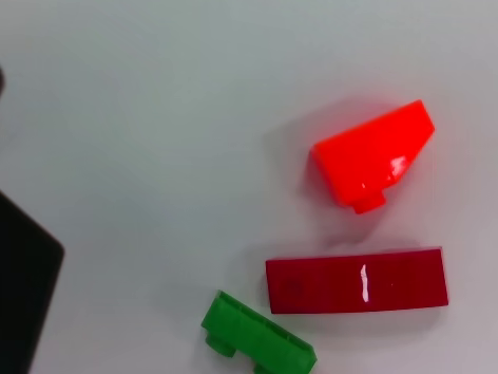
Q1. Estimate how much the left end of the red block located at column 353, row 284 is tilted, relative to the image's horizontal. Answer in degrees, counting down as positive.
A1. 3

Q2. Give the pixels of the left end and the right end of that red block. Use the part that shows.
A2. column 268, row 288 and column 445, row 278

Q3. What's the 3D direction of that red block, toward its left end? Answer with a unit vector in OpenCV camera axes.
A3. [-0.99, 0.10, 0.07]

